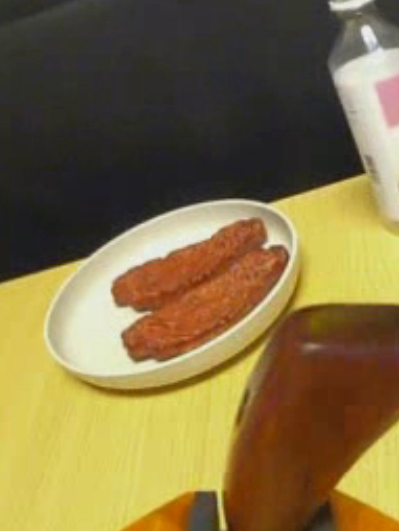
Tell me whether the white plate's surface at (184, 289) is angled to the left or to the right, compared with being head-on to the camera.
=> Left
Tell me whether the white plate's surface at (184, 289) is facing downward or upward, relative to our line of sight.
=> Up
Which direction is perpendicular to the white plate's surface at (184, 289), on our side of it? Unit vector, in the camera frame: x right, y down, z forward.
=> [-0.47, -0.71, -0.52]
